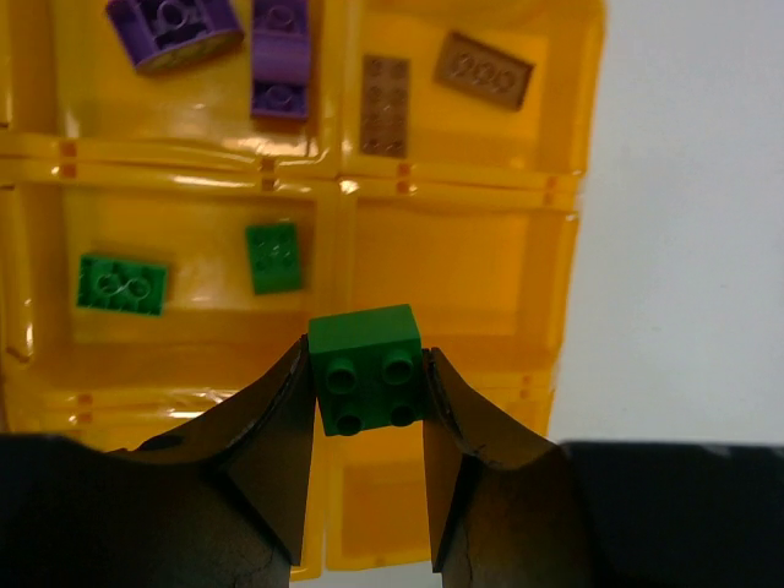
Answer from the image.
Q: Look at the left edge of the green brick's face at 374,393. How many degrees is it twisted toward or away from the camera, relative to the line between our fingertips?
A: 7 deg toward.
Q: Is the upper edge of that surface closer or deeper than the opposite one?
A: Closer.
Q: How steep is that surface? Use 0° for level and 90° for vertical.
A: 17 deg.
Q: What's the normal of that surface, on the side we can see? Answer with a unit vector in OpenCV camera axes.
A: (0.11, 0.45, -0.89)
